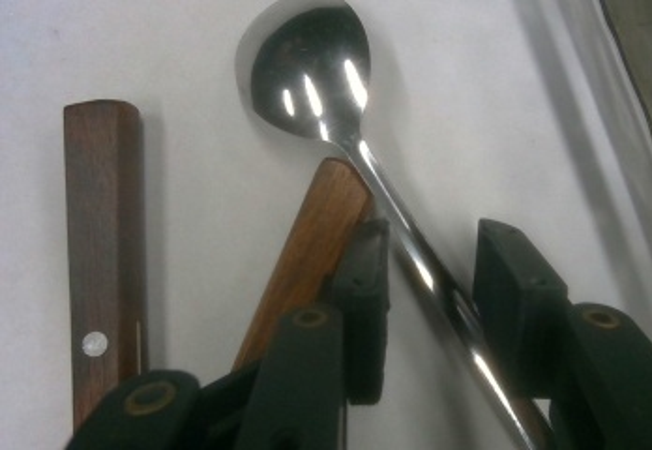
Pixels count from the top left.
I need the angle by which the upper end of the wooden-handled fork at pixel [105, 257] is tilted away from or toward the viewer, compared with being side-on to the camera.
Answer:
away by 5°
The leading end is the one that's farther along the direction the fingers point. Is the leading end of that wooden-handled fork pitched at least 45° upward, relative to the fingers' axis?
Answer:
yes
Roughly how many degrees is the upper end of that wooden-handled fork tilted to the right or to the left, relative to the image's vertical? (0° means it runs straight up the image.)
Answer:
left by 1°
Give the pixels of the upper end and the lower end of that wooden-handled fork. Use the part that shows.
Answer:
[104, 98] and [107, 423]
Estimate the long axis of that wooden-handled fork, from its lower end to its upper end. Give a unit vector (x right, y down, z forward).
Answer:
[-0.07, -0.99, 0.13]
